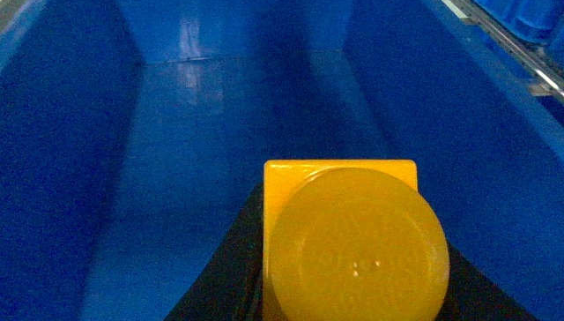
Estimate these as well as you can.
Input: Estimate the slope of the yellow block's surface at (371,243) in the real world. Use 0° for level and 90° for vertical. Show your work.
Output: Normal (right, down, forward): [-0.08, -0.30, -0.95]
Up: [0.01, -0.60, -0.80]
Result: 20 deg
